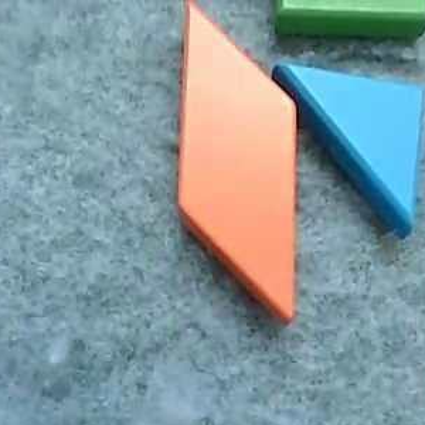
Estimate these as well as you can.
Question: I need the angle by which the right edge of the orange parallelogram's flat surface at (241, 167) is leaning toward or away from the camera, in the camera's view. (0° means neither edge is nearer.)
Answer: 3° away.

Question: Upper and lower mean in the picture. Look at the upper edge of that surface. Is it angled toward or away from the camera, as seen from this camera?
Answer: Away.

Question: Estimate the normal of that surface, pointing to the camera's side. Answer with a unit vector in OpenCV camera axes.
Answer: (0.00, -0.35, -0.94)

